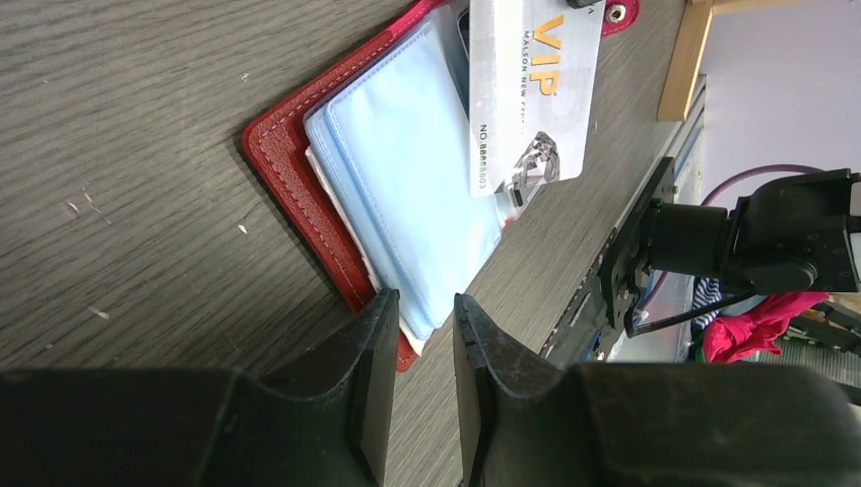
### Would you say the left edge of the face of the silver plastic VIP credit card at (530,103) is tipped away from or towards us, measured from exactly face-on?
towards us

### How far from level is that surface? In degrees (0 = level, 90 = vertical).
29 degrees

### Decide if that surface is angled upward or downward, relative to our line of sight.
downward

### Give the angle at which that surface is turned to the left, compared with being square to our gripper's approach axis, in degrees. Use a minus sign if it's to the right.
-26

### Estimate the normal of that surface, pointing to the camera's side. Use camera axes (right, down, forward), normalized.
(0.42, 0.44, -0.79)

